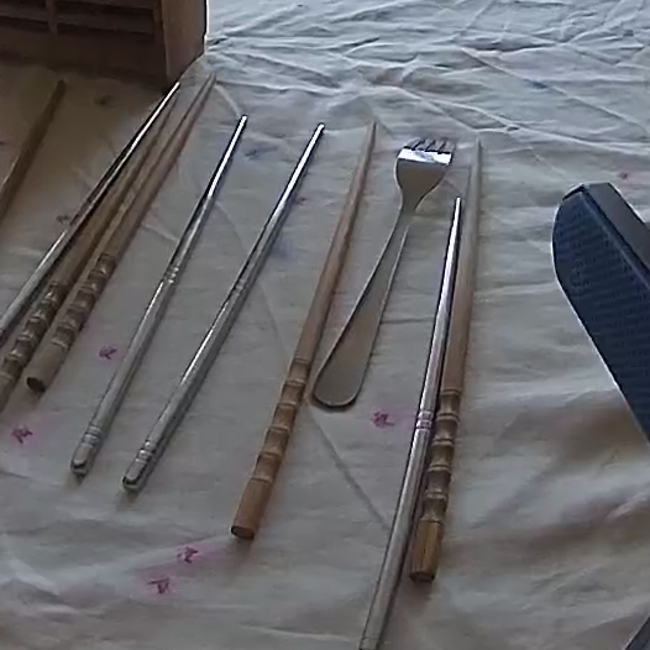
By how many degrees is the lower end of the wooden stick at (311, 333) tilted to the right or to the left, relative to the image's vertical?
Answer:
18 deg to the left
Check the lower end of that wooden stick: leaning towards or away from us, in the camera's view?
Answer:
towards us
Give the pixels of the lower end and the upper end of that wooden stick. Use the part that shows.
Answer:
(240, 538) and (373, 123)
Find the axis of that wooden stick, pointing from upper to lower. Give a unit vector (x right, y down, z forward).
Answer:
[-0.20, 0.71, -0.67]
